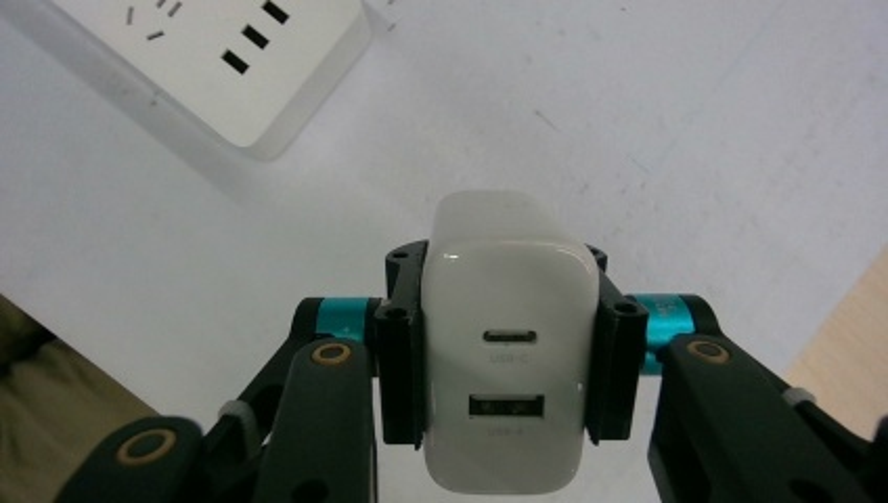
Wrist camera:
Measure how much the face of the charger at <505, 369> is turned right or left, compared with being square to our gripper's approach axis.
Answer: 1° left
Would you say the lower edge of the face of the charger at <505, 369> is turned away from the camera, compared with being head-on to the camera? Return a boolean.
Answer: true
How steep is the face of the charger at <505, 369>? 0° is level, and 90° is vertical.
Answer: 14°
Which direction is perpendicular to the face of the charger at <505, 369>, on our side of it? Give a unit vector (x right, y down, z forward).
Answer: [0.00, 0.26, -0.97]
